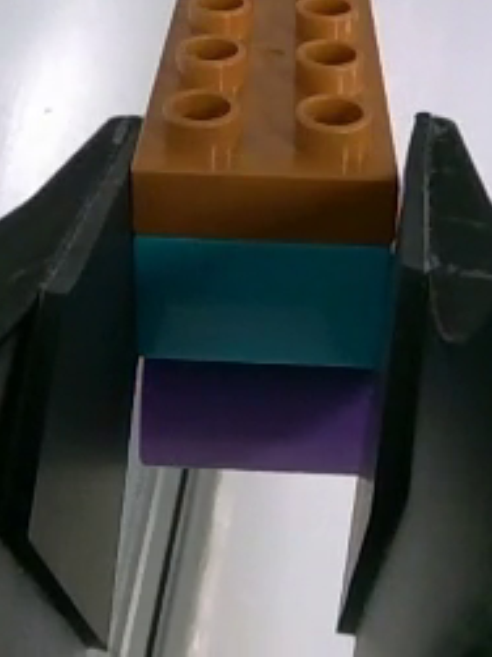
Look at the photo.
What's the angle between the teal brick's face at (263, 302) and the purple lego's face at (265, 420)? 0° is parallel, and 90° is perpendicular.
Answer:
6°.
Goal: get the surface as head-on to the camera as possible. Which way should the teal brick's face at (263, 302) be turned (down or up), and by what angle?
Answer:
Turn it up by 37°.
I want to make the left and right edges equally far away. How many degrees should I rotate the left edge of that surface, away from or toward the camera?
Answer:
Turn it away from the camera by 1°.
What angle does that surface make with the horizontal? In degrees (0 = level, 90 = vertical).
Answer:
54°.
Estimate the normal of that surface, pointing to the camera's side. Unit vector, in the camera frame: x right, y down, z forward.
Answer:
[-0.01, 0.62, -0.79]
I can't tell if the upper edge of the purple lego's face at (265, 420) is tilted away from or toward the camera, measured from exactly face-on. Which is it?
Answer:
Toward the camera.
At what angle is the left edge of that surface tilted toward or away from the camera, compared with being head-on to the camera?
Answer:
Toward the camera by 3°.
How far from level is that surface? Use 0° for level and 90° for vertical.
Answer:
48°.
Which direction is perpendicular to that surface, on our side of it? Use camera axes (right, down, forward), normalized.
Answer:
[0.03, 0.53, -0.85]
